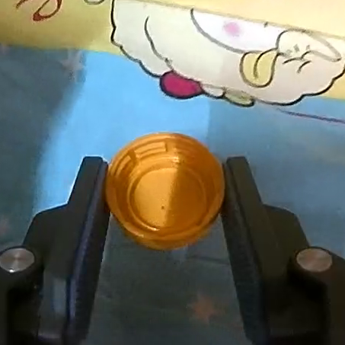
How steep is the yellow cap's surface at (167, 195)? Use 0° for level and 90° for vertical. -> 8°.
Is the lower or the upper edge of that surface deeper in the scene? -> The upper edge.
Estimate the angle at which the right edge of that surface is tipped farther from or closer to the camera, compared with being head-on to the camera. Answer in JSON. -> {"direction": "closer", "degrees": 3}
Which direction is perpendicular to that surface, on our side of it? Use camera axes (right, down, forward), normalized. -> [-0.04, -0.31, -0.95]
